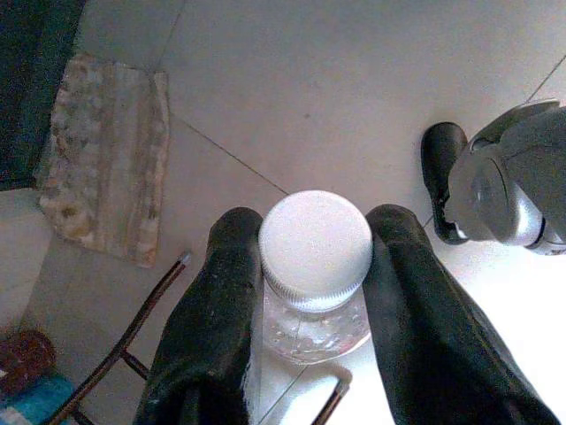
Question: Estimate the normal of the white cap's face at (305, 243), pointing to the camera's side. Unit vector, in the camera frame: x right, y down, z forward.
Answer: [-0.01, -0.37, -0.93]

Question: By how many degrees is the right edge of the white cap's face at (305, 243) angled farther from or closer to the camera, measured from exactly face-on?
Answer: Farther from the camera by 3 degrees

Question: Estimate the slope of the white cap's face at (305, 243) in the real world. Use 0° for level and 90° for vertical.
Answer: 38 degrees

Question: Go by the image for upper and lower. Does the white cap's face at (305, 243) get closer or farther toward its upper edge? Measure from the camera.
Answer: Farther

